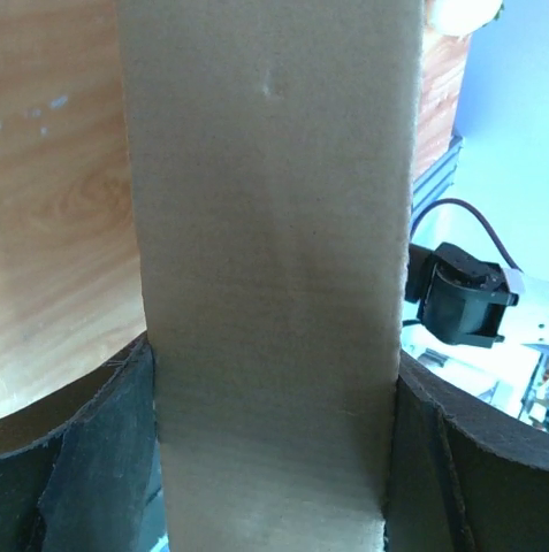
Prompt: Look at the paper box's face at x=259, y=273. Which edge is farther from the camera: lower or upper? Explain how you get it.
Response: Normal (right, down, forward): x=-0.22, y=0.30, z=-0.93
Result: lower

